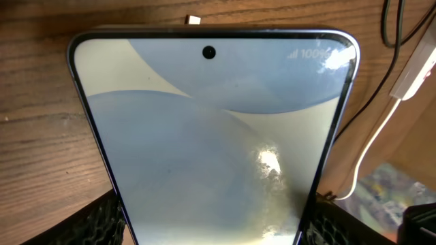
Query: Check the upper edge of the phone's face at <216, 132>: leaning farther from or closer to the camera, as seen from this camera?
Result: closer
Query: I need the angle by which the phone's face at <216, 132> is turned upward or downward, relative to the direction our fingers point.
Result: 4 degrees down
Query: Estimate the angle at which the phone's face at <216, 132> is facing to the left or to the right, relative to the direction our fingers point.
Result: 1 degree left
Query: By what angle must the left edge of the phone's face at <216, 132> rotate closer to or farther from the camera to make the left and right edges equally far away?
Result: turn it 2 degrees closer to the camera
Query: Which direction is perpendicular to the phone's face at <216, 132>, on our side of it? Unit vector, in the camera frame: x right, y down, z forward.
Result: (-0.03, 0.50, -0.87)
